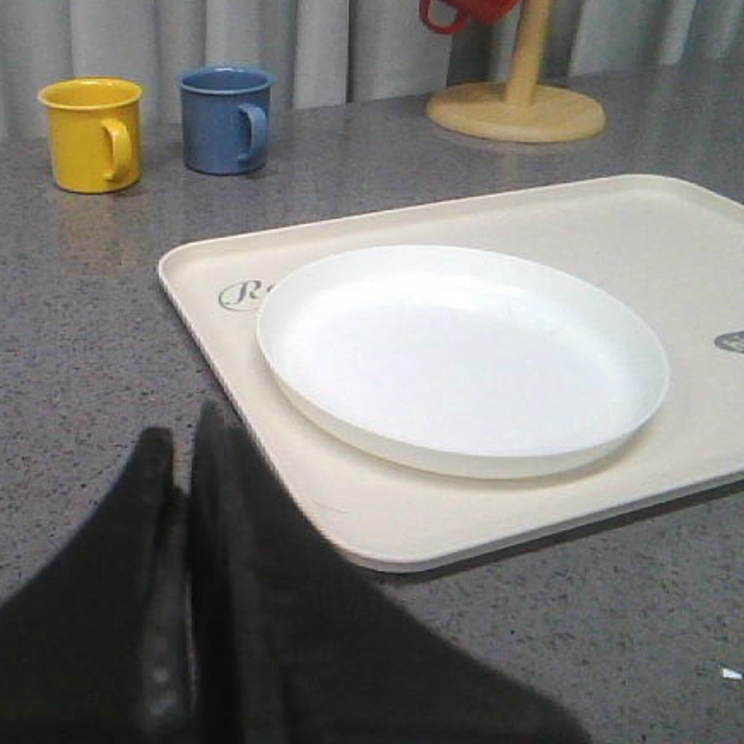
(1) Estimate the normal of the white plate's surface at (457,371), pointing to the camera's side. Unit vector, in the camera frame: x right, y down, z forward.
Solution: [0.07, -0.82, -0.56]
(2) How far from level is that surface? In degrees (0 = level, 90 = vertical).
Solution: 1°
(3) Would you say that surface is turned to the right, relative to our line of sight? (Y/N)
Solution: Y
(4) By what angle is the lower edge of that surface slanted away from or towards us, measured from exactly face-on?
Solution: towards by 56°
